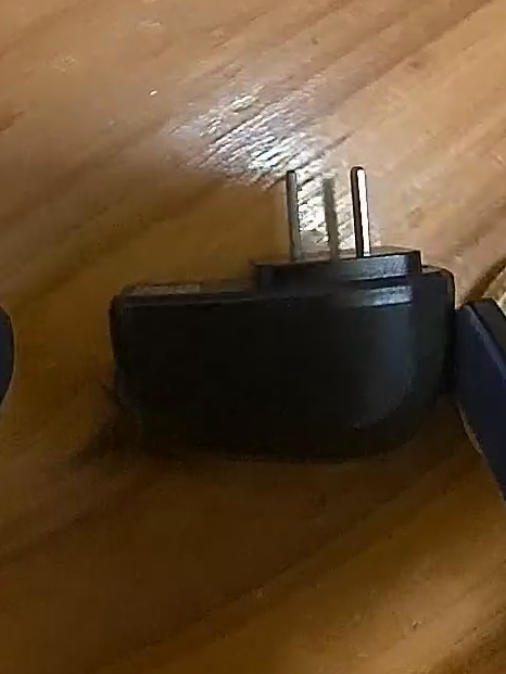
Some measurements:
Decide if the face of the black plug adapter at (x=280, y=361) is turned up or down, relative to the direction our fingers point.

Up.

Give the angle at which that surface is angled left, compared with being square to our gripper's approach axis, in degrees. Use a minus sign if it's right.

4

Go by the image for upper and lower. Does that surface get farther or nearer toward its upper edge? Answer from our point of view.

Nearer.

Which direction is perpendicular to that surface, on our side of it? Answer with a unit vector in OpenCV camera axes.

x=-0.01, y=0.23, z=-0.97

